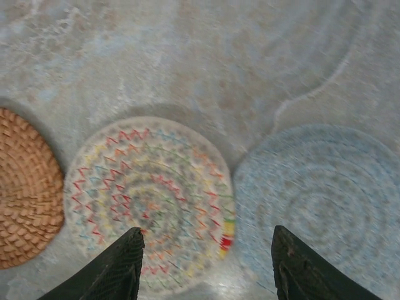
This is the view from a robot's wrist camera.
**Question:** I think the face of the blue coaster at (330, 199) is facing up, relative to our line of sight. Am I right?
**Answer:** no

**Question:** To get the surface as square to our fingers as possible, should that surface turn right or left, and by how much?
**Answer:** turn it right by 6 deg

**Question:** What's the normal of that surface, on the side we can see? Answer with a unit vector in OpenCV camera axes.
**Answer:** x=-0.12, y=0.09, z=-0.99

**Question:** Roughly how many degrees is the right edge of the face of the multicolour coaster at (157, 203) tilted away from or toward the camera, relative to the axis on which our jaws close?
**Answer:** toward by 4 deg

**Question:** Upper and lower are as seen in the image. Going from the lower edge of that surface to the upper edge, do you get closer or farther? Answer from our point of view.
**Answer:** closer

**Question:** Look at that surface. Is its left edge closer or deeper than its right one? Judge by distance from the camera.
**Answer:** deeper

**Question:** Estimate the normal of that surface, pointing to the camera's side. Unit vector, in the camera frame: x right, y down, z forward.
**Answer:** x=-0.10, y=0.10, z=-0.99

